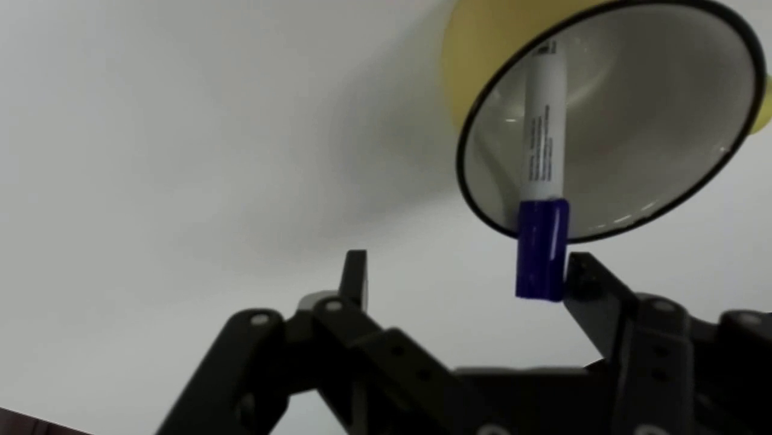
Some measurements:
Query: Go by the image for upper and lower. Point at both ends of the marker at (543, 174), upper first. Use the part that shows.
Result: (546, 41) and (540, 299)
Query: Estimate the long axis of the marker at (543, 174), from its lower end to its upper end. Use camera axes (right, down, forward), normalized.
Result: [0.03, -1.00, 0.04]
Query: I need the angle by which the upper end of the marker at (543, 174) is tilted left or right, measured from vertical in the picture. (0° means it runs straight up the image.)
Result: 1° right
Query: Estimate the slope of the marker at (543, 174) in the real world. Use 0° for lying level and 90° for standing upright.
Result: 46°
